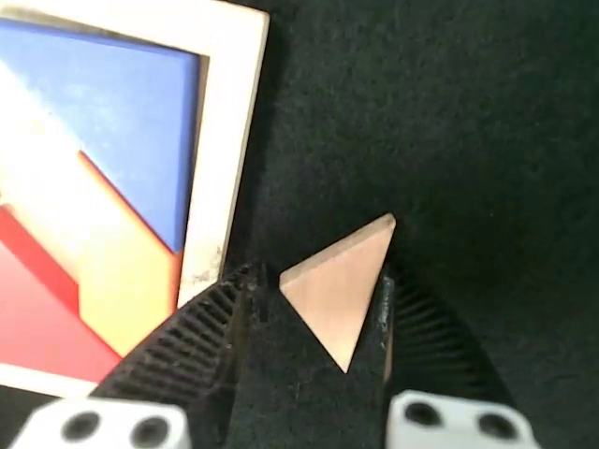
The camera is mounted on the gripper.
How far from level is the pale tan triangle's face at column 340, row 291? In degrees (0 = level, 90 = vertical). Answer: 1 degree
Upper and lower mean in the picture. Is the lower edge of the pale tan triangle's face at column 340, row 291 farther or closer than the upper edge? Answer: farther
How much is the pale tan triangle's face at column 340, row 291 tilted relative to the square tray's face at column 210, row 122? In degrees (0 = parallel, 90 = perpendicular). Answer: 2 degrees
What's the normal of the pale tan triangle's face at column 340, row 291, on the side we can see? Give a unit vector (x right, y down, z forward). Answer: (-0.02, 0.45, -0.89)
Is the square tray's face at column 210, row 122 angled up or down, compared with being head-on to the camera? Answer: down
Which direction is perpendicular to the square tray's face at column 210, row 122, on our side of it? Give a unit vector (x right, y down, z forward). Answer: (-0.05, 0.44, -0.90)
